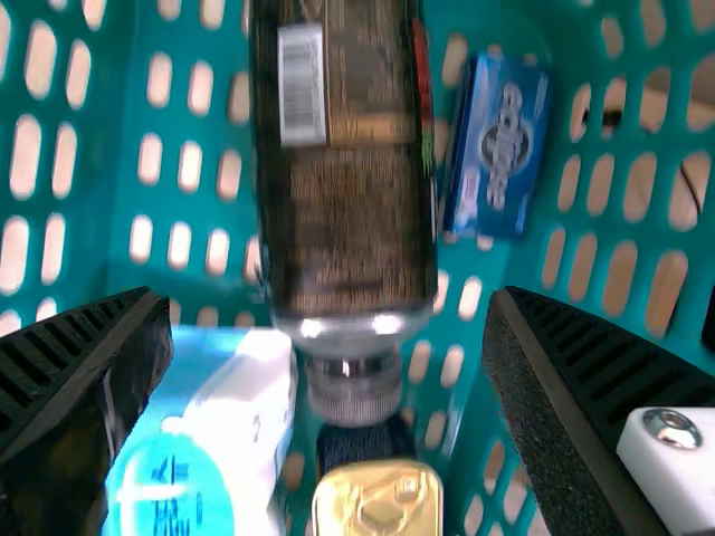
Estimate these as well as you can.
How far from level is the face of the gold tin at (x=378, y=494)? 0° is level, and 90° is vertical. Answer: 2 degrees
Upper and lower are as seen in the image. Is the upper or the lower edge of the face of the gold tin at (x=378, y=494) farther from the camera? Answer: lower
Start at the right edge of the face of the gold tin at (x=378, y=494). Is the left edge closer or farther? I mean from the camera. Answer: closer
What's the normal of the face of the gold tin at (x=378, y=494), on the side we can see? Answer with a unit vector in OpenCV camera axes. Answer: x=0.10, y=0.23, z=-0.97
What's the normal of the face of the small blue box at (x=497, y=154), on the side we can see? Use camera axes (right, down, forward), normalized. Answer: x=0.07, y=0.18, z=-0.98
